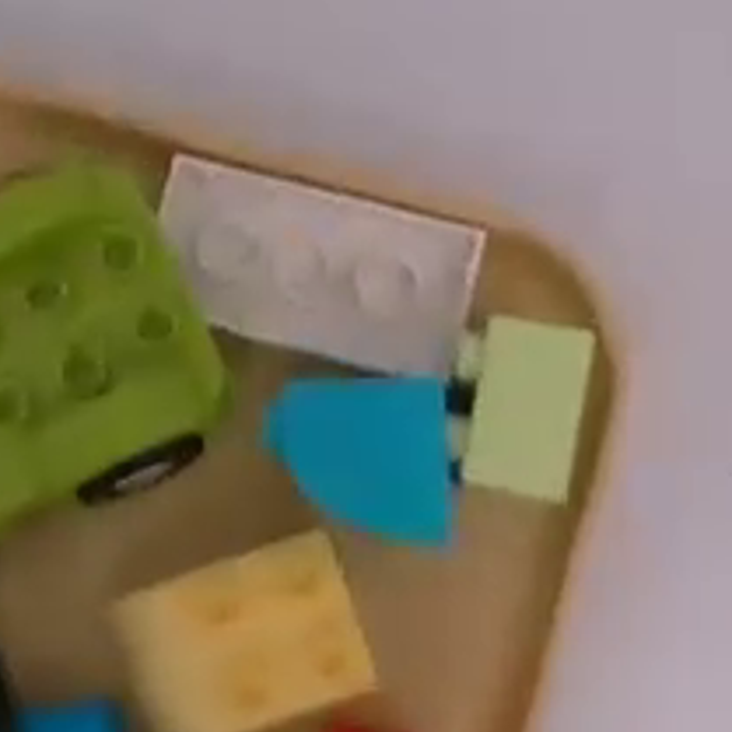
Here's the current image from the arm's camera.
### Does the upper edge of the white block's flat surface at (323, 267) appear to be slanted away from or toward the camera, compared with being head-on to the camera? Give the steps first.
Normal (right, down, forward): (-0.05, -0.13, -0.99)
Result: Away.

